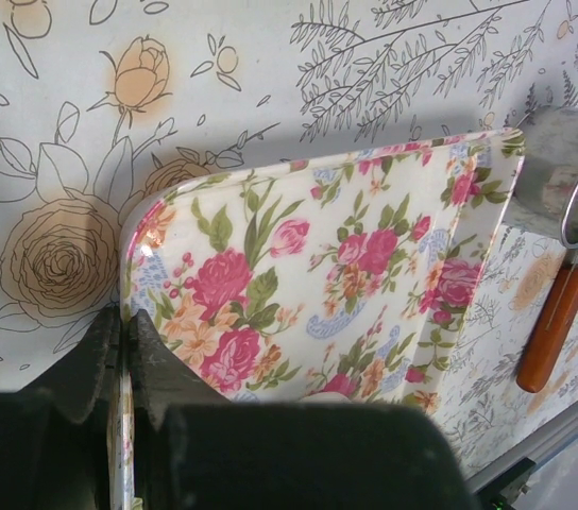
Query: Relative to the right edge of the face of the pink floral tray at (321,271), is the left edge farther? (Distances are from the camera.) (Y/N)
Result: N
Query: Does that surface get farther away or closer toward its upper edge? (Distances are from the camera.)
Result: closer
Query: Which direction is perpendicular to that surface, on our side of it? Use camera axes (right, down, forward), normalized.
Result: [0.71, 0.36, -0.60]
